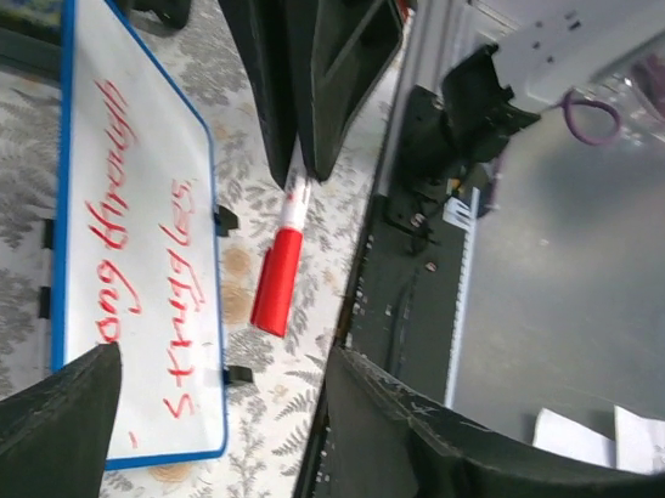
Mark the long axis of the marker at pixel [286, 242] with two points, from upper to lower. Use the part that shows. [307, 146] and [266, 334]
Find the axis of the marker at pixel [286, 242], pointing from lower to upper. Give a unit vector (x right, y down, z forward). [0.16, -0.89, 0.43]
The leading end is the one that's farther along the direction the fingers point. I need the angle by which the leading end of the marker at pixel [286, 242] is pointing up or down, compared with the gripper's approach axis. Up by 22 degrees
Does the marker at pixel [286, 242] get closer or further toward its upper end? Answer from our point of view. Further
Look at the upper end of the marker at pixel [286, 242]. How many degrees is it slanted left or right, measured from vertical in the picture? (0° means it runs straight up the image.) Right by 13 degrees
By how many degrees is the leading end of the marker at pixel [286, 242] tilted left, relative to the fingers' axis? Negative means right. -14
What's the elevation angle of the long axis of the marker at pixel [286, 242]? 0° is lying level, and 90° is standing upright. 3 degrees
